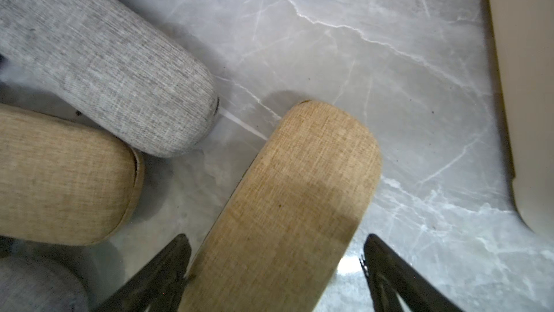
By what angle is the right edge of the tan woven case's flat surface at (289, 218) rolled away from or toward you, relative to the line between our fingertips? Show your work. Normal (right, down, forward): x=0.02, y=-0.09, z=-1.00
Line between the fingertips: x=1.00, y=0.00, z=0.01
Result: Away by 1 degree
